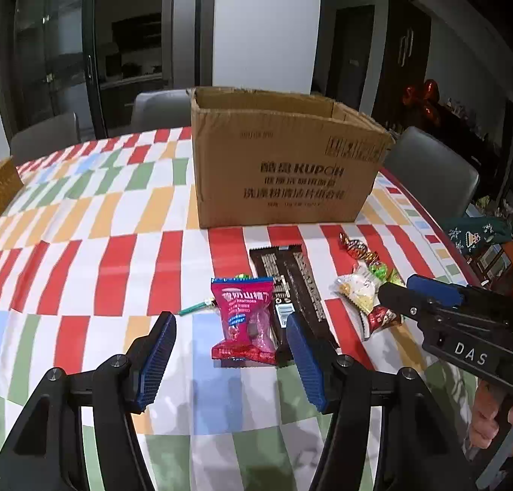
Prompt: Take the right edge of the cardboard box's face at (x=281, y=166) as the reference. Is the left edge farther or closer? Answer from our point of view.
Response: Closer

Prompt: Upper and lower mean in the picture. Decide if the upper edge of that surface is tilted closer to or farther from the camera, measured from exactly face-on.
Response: Closer

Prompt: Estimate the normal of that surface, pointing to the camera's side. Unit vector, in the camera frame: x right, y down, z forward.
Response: x=0.19, y=0.75, z=-0.63

